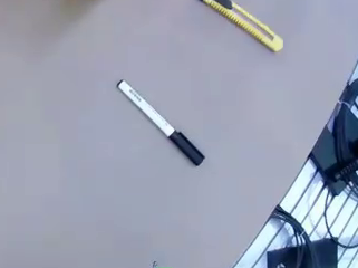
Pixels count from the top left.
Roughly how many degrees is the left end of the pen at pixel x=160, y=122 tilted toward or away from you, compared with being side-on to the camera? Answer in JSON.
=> {"direction": "none", "degrees": 0}
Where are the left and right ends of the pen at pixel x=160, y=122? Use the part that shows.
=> x=118, y=83 and x=201, y=162
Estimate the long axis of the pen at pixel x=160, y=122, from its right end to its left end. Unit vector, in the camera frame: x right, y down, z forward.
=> (-0.72, -0.69, -0.05)
